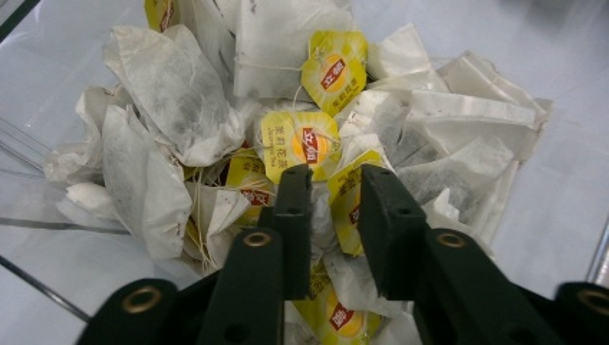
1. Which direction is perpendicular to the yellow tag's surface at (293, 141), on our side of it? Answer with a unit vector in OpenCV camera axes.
(0.28, -0.16, -0.95)
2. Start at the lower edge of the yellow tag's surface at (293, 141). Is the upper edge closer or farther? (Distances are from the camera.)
farther
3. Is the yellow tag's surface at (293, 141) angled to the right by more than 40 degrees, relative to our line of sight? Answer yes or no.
no
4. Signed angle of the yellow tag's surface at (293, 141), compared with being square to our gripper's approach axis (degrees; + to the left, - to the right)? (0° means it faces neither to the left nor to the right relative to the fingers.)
-18
